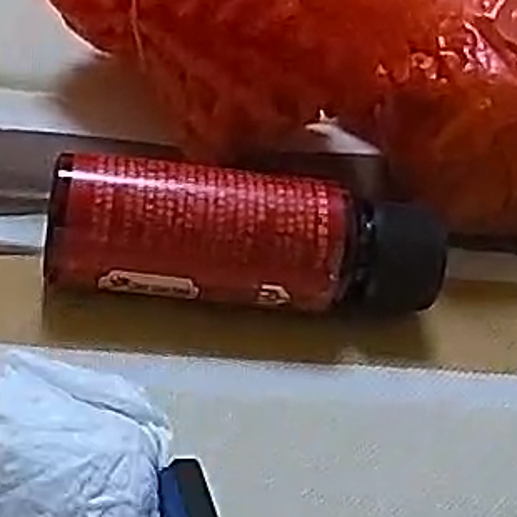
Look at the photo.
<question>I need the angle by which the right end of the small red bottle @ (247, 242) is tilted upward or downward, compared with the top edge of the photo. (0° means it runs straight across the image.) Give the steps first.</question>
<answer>Ends: right (444, 277); left (48, 209)
Result: 10° down</answer>
